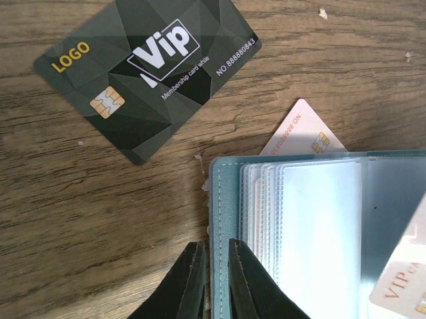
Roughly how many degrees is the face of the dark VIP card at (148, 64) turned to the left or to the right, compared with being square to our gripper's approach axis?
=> Right by 25 deg.
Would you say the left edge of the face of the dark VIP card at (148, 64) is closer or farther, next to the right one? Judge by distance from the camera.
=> Closer.
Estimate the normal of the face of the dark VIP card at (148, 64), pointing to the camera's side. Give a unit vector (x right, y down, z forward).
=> x=0.37, y=0.01, z=-0.93
